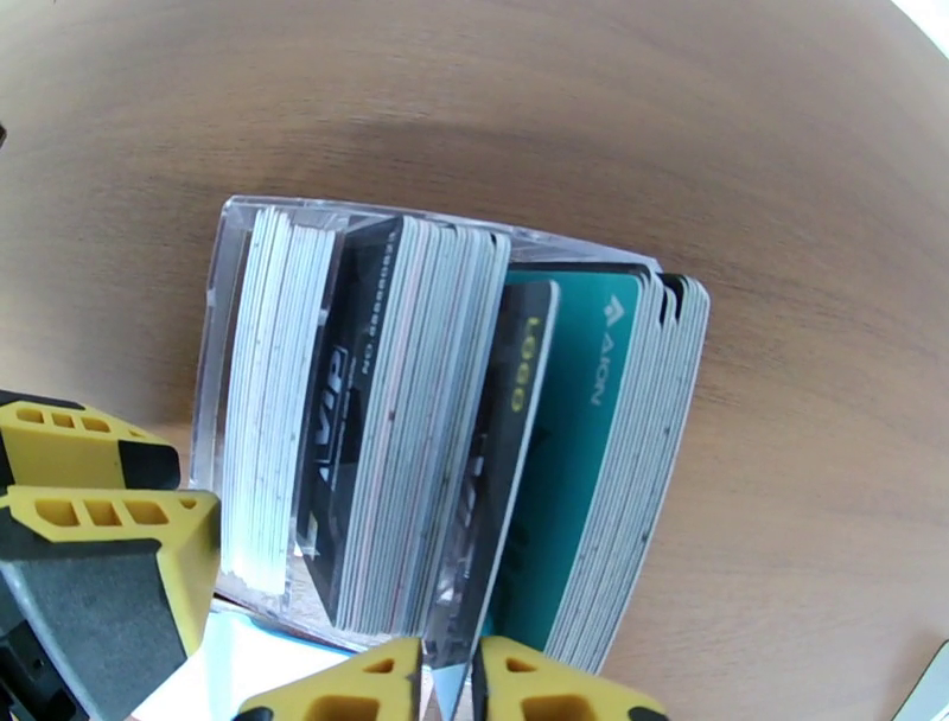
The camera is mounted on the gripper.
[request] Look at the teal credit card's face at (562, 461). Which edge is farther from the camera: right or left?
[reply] Left
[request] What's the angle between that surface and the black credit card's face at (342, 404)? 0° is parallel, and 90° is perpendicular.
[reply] 9 degrees
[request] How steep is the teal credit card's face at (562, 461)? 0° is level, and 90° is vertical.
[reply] 61 degrees
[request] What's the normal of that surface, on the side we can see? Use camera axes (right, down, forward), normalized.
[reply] [-0.84, -0.14, -0.53]
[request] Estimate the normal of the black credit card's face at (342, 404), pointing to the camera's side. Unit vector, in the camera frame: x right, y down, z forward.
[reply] [-0.74, -0.11, -0.66]
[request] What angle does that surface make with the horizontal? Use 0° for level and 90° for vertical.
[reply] 51 degrees
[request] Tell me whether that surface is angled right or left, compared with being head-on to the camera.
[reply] Left
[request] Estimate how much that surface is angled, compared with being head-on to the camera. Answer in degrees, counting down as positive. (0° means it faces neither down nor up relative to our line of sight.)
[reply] -7
